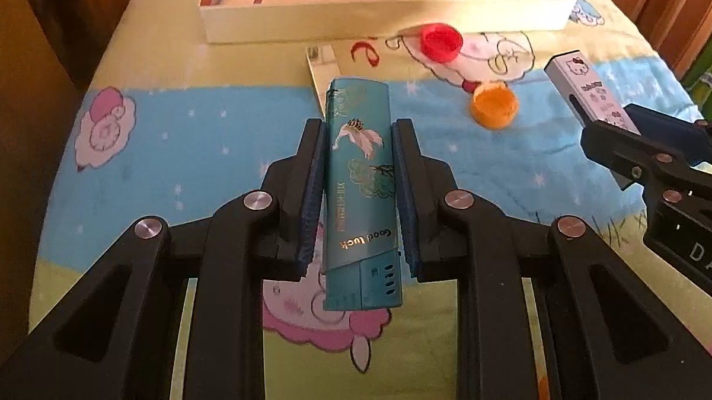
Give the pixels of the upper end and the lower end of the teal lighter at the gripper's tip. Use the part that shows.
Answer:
(357, 77) and (364, 310)
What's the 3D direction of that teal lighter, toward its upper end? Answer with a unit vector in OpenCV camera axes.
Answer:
[-0.02, -0.98, 0.21]
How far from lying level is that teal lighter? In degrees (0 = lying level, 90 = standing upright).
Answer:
10°
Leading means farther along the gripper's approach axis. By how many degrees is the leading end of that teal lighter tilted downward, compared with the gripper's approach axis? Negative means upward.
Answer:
-37
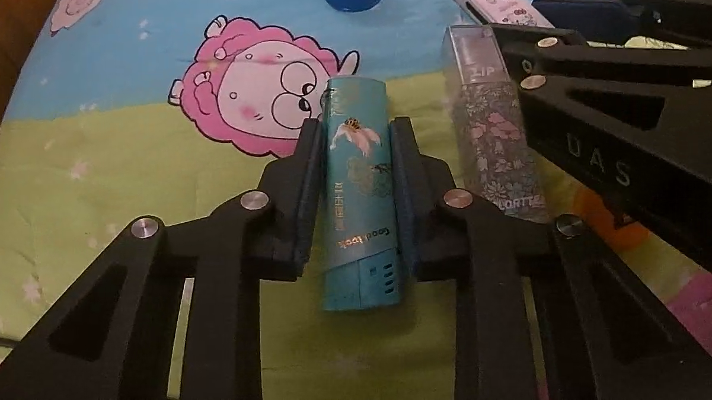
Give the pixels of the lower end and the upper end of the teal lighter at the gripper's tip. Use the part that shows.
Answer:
(363, 309) and (356, 76)
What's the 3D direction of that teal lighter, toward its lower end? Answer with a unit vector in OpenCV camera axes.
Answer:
[0.02, 0.95, -0.31]
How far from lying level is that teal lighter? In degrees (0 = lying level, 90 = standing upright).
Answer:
0°
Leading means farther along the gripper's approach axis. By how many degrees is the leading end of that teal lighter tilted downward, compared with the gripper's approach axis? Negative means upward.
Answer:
-31
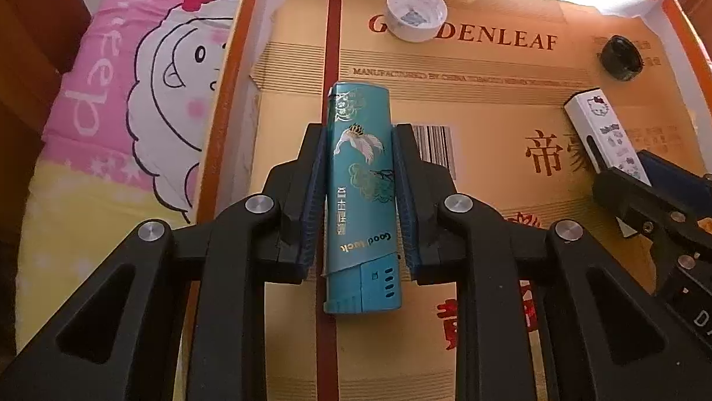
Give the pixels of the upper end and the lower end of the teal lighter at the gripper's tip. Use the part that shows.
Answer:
(359, 81) and (362, 315)
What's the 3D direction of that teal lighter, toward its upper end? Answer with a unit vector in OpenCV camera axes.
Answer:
[-0.01, -0.99, 0.10]
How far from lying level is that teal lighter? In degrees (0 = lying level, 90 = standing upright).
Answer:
7°
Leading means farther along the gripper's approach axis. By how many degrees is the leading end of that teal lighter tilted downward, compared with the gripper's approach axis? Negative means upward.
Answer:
-43
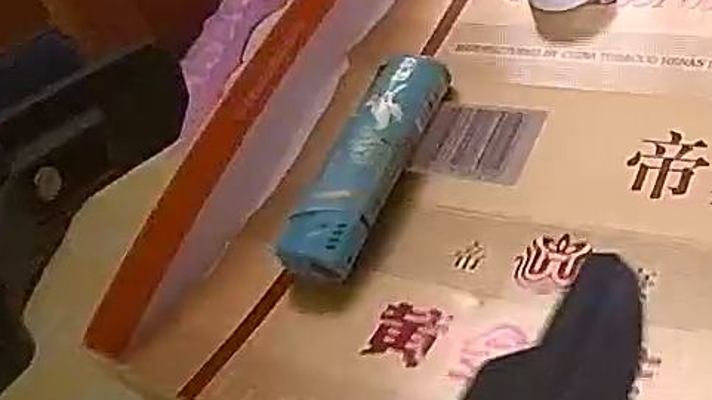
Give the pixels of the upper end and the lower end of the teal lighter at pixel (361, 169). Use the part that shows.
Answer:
(426, 52) and (302, 288)
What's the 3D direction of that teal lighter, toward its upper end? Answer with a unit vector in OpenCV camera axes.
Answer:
[0.42, -0.77, 0.47]
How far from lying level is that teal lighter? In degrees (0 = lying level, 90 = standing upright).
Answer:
3°
